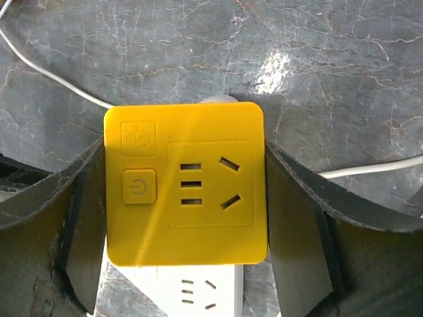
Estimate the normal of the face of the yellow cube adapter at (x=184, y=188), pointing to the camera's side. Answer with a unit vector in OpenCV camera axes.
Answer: (0.02, 0.08, -1.00)
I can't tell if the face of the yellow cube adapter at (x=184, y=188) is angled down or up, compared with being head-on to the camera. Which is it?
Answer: down
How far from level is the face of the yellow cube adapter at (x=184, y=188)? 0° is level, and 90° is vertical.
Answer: 29°
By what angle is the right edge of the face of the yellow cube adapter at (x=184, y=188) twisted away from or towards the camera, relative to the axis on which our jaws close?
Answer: 2° towards the camera
